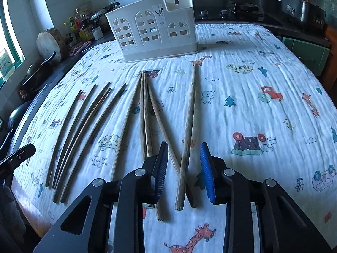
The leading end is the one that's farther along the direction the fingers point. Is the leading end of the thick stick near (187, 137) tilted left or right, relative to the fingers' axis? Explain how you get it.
Ends: upper (195, 64); lower (178, 210)
Axis, lower to upper (right, down, forward): (0.18, -0.82, 0.55)
Fingers: (0.09, -0.36, 0.93)
Result: Right
